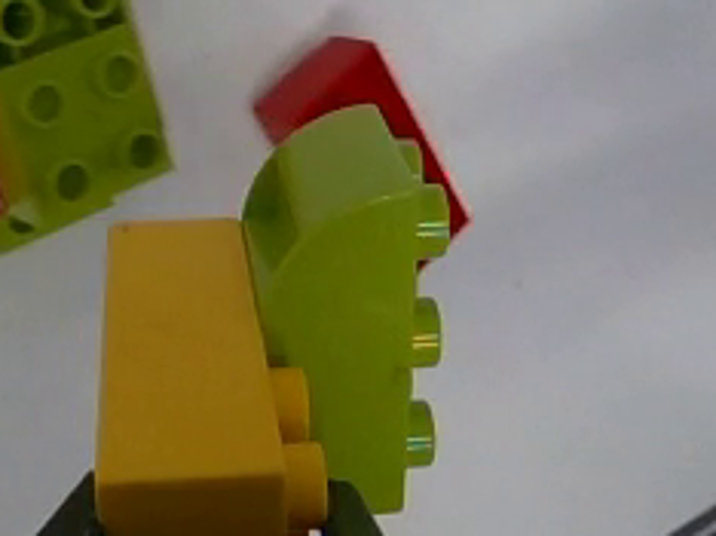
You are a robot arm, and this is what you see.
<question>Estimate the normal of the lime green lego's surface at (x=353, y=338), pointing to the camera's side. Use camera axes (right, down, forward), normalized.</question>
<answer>[0.22, 0.42, -0.88]</answer>
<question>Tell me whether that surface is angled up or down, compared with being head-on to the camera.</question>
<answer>down</answer>
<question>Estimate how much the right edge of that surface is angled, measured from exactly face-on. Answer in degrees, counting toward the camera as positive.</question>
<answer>-14</answer>
